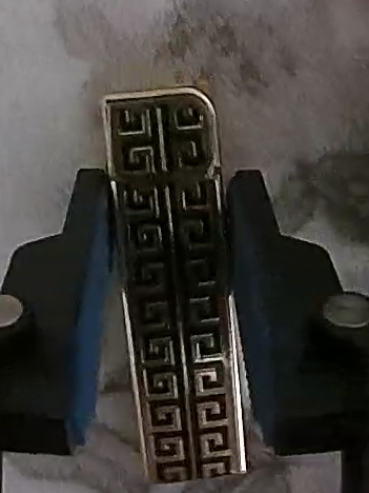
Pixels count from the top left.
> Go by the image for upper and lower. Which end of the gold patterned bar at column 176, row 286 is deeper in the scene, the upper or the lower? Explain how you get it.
Ends: upper column 158, row 89; lower column 196, row 480
Axis, lower to upper (right, down, forward): (-0.09, -0.96, -0.27)
Result: The lower end
